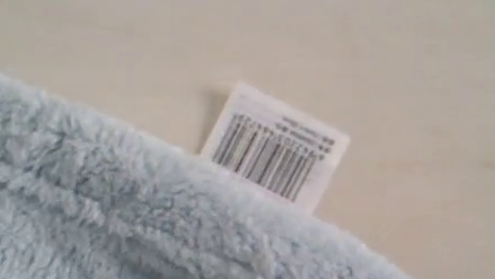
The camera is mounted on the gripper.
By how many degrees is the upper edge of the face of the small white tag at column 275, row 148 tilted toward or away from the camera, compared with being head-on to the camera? 10° away
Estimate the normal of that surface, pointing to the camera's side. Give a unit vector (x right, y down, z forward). (-0.05, -0.18, -0.98)
